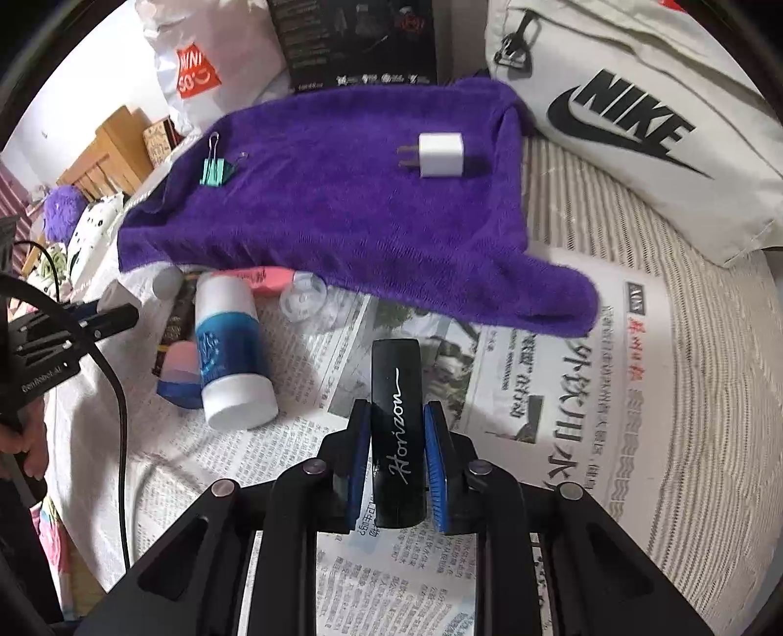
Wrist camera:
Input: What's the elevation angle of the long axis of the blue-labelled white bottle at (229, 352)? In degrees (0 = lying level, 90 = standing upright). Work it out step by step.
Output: Ends: lower (242, 430); upper (224, 273)
Axis, upper to lower (right, down, forward): (0.36, 0.81, -0.46)
Up: (-0.14, -0.44, -0.89)
Result: 0 degrees.
